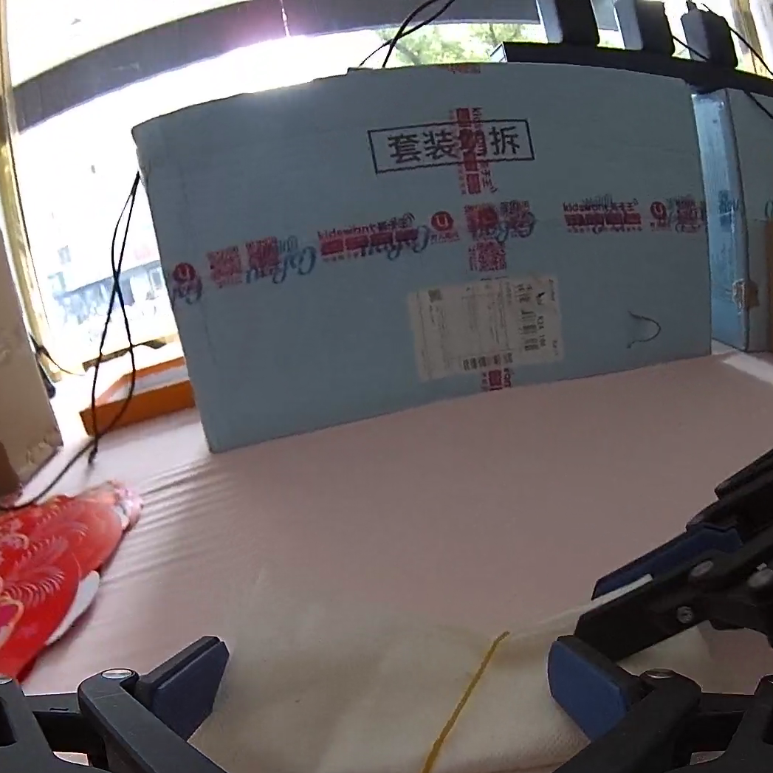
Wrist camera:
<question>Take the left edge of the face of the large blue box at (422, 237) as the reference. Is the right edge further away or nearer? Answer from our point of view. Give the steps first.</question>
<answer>Normal (right, down, forward): [0.15, 0.23, -0.96]
Result: Further away.</answer>
